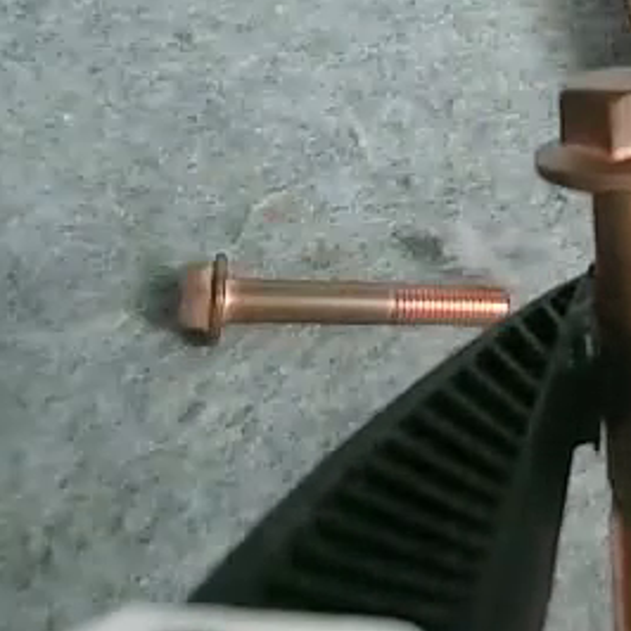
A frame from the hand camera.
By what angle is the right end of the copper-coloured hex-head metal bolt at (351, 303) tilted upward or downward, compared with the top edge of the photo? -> down by 2°
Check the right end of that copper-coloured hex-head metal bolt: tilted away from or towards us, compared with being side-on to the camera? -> away
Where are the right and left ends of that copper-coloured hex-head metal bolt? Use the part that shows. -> (508, 309) and (179, 297)
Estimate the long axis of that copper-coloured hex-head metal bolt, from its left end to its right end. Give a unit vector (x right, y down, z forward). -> [0.99, 0.06, 0.12]
